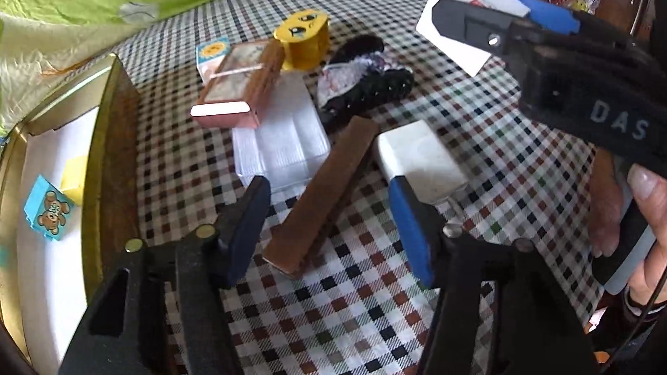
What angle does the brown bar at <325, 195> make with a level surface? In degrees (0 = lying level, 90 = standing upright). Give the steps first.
Ends: lower <279, 269>; upper <368, 118>
Axis, upper to lower (right, down, forward): [-0.45, 0.80, -0.40]
Up: [-0.04, -0.45, -0.89]
Result: 1°

